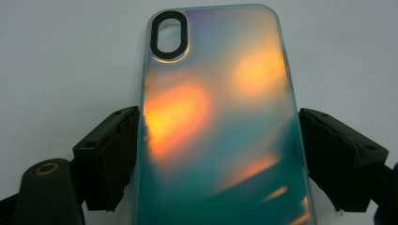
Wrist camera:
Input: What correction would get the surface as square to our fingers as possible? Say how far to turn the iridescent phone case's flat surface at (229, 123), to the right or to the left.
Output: 0 deg.
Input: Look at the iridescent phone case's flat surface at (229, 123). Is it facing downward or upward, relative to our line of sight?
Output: Up.
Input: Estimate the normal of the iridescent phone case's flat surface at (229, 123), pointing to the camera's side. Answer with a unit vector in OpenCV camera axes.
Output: [0.00, -0.26, -0.97]
